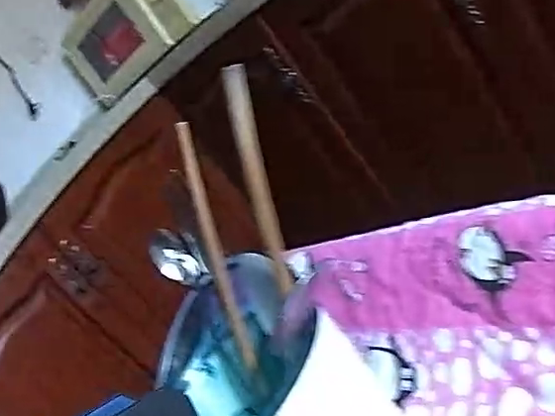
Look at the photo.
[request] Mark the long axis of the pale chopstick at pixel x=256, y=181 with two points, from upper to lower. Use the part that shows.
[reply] x=231, y=65 and x=289, y=295
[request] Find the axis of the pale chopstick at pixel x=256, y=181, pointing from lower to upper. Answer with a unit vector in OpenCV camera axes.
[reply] (-0.27, -0.93, -0.24)
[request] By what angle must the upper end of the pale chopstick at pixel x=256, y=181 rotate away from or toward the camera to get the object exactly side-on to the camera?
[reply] Turn it away from the camera by 12°.
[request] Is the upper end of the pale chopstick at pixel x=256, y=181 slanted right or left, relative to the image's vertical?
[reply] Left.
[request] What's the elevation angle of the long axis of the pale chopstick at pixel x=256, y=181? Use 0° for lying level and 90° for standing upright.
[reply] 65°.
